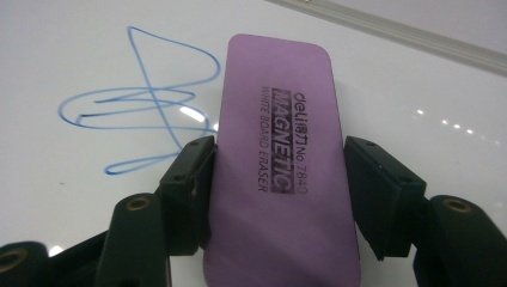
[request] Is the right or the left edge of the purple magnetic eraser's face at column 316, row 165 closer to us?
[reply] The left edge
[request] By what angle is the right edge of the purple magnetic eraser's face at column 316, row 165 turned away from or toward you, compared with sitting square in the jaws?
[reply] 6° away from me
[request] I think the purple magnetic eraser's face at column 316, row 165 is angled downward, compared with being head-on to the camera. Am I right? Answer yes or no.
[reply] No
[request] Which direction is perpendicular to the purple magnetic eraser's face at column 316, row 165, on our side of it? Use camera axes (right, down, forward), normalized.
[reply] [0.11, -0.50, -0.86]
